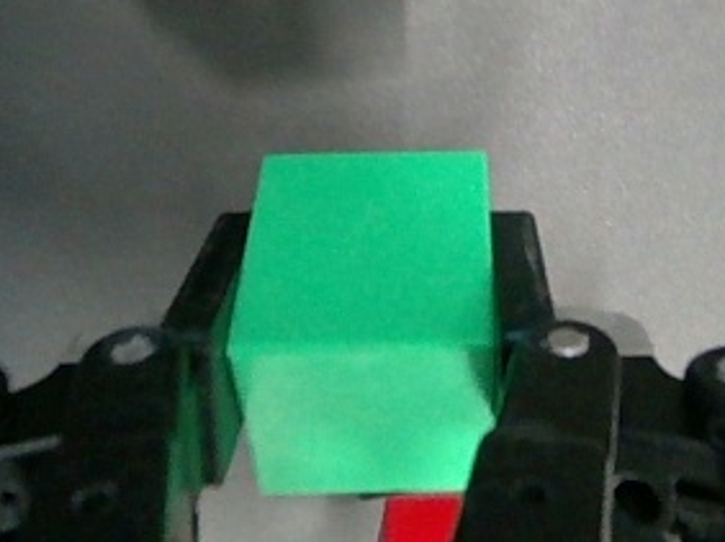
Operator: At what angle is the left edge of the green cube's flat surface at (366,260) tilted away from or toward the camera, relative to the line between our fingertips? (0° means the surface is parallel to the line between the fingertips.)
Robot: 2 degrees toward.
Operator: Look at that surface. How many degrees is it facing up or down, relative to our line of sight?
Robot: 43 degrees up.
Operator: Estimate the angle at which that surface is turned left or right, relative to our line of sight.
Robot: 2 degrees left.
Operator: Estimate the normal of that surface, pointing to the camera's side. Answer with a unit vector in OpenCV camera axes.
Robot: (-0.03, -0.67, -0.74)
